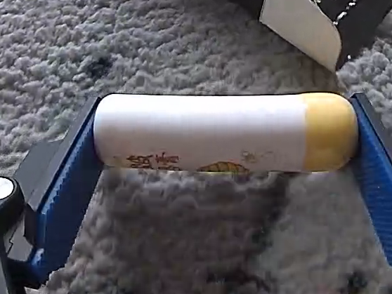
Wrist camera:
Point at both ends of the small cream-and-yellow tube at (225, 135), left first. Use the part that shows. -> (92, 131) and (357, 130)
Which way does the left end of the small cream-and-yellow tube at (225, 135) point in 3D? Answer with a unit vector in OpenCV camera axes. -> (-0.99, -0.01, 0.10)
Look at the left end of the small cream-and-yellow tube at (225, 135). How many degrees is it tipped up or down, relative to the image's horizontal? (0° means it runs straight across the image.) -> 0 degrees.
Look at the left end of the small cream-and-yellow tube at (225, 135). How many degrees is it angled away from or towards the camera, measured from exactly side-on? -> Away by 2 degrees.
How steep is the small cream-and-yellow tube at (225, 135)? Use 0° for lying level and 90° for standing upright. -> 2 degrees.
